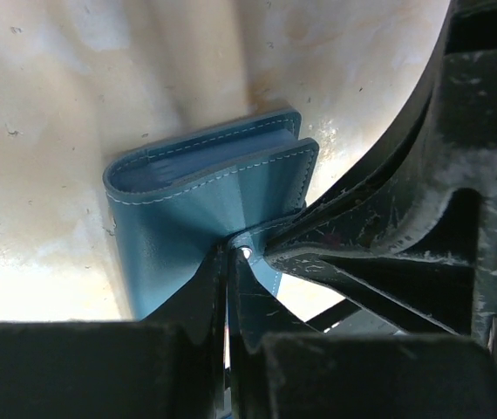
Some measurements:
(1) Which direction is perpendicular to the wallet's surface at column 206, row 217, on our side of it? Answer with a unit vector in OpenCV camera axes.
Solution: [0.45, 0.61, -0.65]
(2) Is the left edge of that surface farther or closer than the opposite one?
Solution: Closer
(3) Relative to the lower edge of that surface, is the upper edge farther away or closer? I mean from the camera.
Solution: Closer
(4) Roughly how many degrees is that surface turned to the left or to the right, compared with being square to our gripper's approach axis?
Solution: Right by 25 deg
